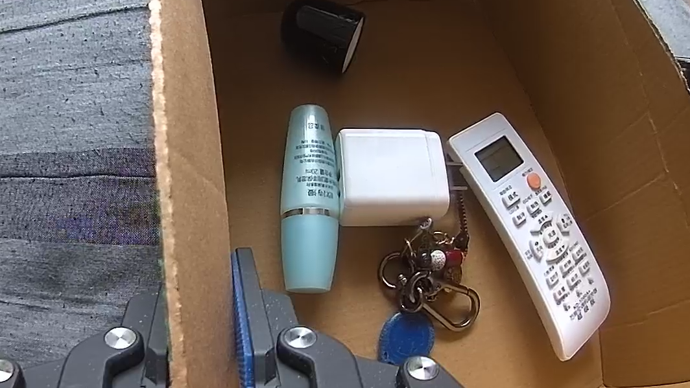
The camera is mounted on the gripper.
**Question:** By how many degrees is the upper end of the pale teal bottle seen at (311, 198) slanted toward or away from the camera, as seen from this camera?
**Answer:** away from the camera by 20°

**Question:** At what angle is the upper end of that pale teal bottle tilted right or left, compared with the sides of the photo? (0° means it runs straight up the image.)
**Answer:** 0°

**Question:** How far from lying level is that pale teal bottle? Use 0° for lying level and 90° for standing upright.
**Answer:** 0°

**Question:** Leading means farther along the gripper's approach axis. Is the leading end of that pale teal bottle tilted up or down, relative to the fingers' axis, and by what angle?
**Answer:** up by 50°

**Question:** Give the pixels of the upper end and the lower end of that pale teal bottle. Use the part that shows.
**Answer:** (308, 104) and (310, 292)

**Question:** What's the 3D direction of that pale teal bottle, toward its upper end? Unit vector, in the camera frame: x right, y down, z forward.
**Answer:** x=-0.04, y=-0.94, z=0.33

